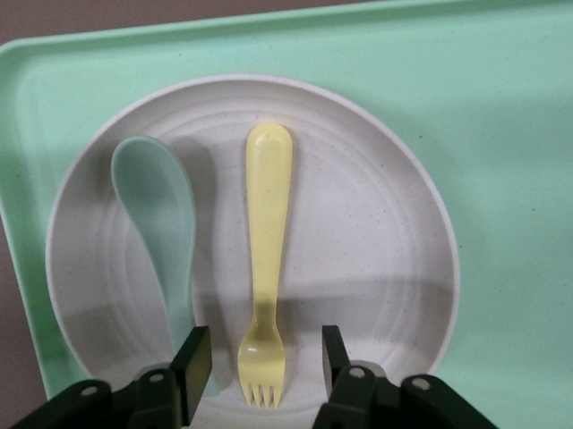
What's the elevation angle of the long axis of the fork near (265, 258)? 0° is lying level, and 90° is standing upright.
0°.

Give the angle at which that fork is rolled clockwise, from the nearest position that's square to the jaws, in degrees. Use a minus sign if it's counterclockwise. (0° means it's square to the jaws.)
3

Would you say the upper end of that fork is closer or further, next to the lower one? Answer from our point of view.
Closer.

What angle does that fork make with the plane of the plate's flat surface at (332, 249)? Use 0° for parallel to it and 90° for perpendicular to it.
1°.

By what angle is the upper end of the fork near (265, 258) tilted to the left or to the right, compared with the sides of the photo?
2° right.

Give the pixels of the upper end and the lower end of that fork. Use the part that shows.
(270, 123) and (261, 407)

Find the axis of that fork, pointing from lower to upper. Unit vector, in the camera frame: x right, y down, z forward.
[0.04, -0.98, -0.20]

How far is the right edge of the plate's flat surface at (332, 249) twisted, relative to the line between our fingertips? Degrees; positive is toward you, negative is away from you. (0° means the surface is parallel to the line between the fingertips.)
4

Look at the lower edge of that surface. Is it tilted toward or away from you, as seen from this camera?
Away.

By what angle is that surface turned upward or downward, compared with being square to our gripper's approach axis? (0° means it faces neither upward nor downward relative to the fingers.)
6° down.

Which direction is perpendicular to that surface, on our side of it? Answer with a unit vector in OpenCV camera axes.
[-0.07, 0.21, -0.98]

